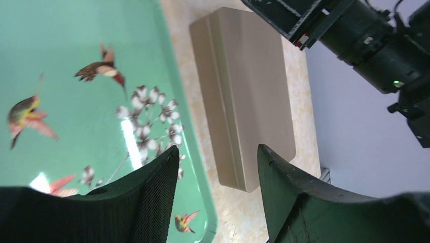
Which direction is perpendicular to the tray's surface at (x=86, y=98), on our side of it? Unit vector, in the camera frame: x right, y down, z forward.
x=0.69, y=-0.01, z=-0.72

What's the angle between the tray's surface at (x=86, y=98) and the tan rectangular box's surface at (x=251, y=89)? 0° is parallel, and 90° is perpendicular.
1 deg.

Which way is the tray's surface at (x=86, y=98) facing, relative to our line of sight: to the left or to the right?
To the right.

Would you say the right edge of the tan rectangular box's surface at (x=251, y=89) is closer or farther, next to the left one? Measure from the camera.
Farther.

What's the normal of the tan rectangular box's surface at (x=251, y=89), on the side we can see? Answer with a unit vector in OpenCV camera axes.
x=0.69, y=-0.01, z=-0.73

